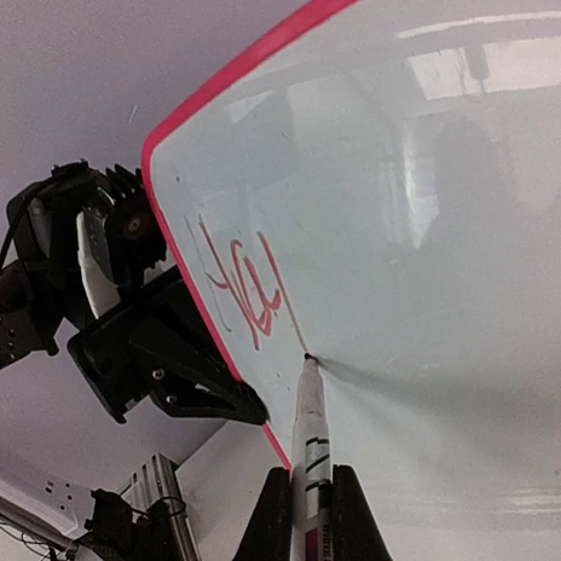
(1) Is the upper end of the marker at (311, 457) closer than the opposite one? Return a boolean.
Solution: False
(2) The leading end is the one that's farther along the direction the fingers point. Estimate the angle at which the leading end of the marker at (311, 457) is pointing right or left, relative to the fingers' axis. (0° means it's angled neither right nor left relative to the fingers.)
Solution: 1 degree left.
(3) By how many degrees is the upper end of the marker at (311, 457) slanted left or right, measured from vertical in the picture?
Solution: 1 degree left.
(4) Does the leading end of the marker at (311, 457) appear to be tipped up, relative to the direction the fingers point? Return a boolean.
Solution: False
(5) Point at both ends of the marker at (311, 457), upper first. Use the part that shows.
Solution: (309, 354) and (313, 560)
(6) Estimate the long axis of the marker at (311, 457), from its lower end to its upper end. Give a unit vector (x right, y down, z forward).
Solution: [0.06, -0.31, 0.95]
